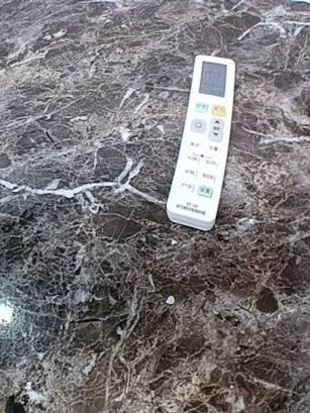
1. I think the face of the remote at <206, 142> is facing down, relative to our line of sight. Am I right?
No.
